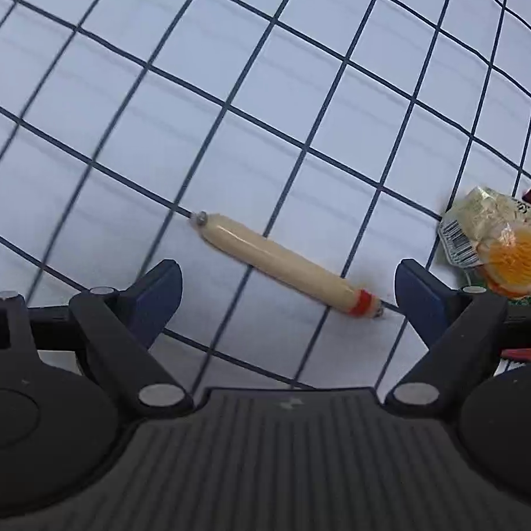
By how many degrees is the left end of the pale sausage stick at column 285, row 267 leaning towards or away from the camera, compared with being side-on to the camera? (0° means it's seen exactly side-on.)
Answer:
15° towards
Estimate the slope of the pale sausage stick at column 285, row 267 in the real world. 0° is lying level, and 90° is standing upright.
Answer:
1°
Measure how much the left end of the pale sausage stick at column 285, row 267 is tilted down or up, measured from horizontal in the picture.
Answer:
28° up
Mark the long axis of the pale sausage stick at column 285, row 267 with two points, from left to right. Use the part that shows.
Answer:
column 192, row 214 and column 380, row 315
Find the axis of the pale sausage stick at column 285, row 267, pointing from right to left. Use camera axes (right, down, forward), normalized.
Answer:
x=-0.86, y=-0.47, z=-0.19
